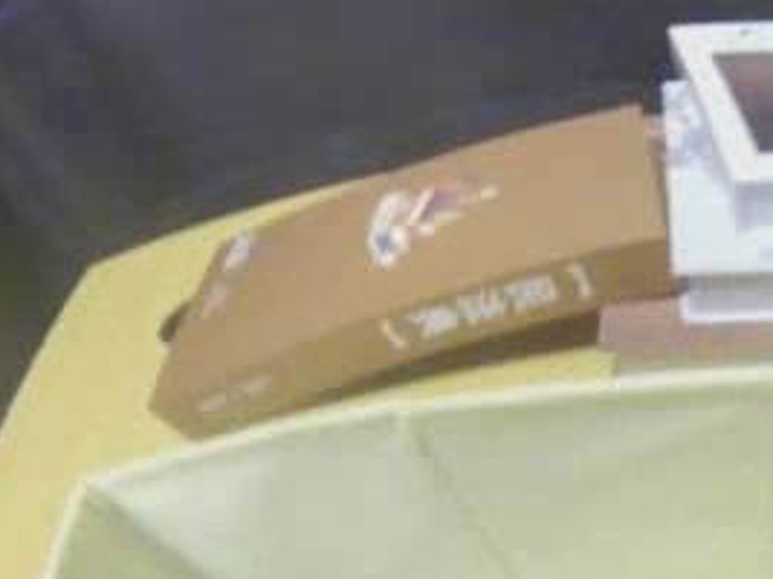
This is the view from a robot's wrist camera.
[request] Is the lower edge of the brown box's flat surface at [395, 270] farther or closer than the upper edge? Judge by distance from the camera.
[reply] closer
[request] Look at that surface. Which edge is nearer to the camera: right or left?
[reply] the right edge
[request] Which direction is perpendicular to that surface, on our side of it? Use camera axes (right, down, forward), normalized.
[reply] [-0.49, -0.71, -0.50]
